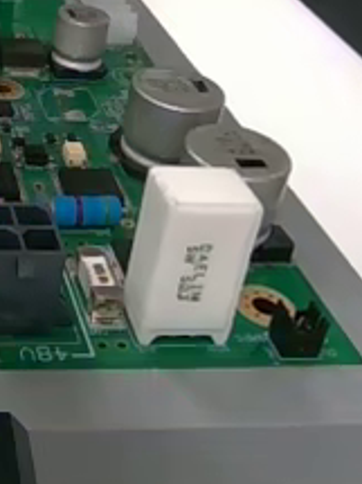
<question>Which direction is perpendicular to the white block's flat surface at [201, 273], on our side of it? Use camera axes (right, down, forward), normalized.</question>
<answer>[0.27, 0.55, -0.79]</answer>
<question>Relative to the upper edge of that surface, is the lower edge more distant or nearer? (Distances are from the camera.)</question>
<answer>more distant</answer>
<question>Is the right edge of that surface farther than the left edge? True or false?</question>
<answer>true</answer>
